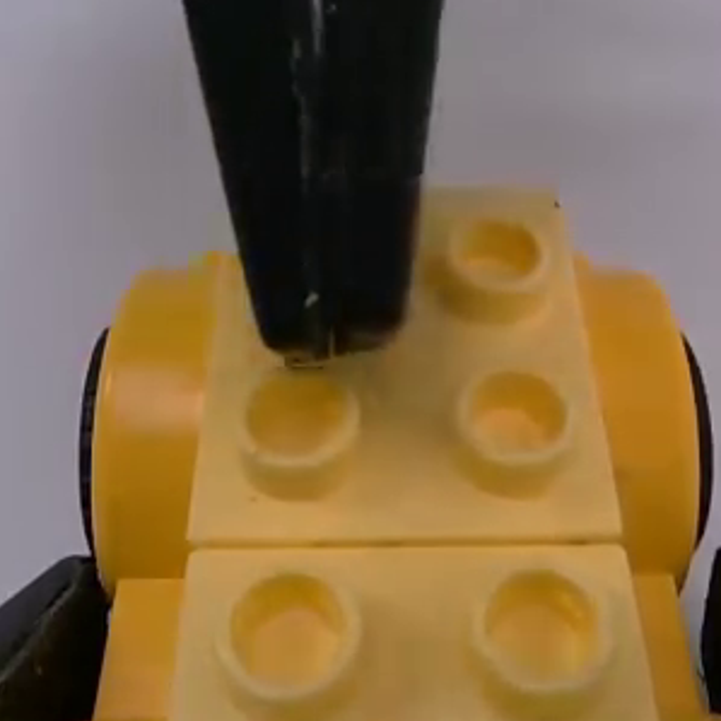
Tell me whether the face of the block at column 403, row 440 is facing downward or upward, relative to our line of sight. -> Up.
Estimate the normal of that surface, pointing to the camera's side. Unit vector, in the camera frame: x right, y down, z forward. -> (-0.02, -0.55, -0.83)
